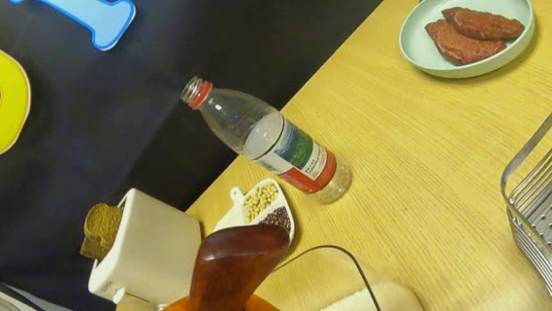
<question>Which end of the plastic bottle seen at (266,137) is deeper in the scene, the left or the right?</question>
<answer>the right end</answer>
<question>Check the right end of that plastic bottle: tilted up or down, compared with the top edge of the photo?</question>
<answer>down</answer>
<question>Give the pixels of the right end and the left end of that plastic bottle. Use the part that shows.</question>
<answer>(343,193) and (186,84)</answer>
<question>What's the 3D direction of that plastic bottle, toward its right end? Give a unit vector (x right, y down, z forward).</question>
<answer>(0.73, 0.57, 0.38)</answer>
